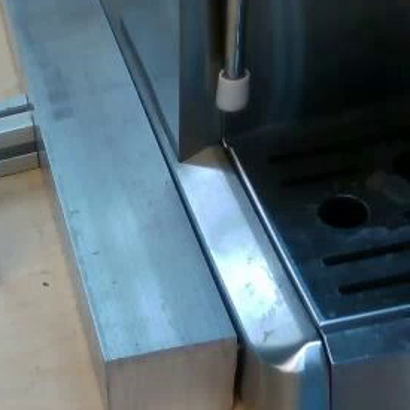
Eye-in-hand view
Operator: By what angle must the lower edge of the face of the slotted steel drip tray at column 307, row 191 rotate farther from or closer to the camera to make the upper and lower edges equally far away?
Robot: turn it 49° farther from the camera
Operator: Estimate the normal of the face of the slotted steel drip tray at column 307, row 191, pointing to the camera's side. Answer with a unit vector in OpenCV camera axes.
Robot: (0.02, -0.74, -0.67)
